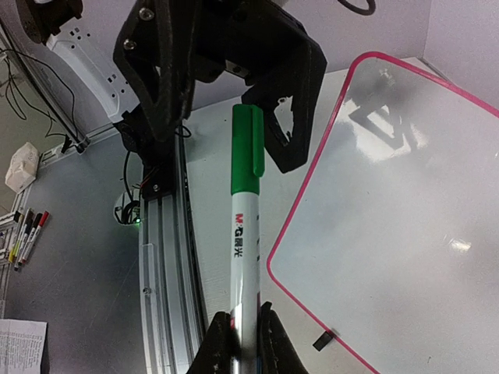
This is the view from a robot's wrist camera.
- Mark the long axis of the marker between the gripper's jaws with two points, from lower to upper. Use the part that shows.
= [242, 373] and [247, 104]
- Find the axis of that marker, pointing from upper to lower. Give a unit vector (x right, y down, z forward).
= x=-0.01, y=0.93, z=-0.37
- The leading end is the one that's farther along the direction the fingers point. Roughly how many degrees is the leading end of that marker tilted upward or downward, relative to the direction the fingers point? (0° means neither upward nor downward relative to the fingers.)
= Up by 42°.
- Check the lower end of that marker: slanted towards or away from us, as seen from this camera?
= Towards.
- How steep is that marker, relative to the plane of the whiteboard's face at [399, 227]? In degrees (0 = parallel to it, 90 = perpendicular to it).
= 25°.
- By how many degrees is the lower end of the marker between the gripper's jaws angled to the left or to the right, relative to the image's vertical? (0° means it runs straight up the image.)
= Left by 1°.
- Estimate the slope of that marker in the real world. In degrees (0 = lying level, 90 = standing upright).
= 14°.
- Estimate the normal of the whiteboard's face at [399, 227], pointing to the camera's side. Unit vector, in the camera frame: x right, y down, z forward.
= x=-0.71, y=0.18, z=-0.69
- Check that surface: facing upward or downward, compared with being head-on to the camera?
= Down.
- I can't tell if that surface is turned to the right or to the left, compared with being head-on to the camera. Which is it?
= Left.
